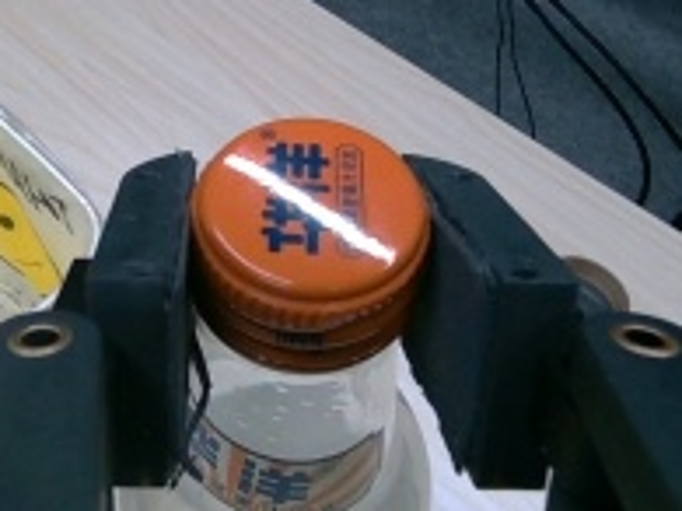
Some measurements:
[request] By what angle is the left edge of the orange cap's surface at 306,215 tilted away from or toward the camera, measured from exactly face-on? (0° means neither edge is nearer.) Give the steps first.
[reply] Normal (right, down, forward): [0.12, -0.62, -0.78]
Result: toward by 6°
